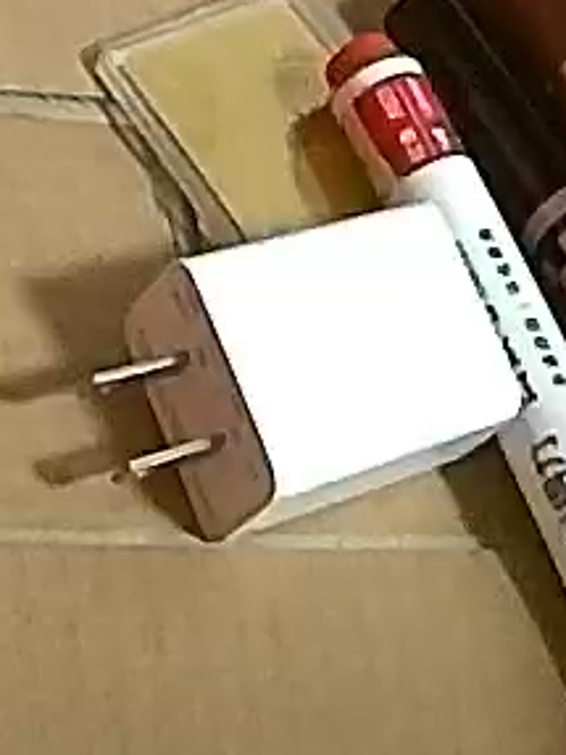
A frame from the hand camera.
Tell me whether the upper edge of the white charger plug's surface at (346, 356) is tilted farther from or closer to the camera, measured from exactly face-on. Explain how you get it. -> Normal (right, down, forward): (0.46, -0.39, -0.80)
Result: farther from the camera
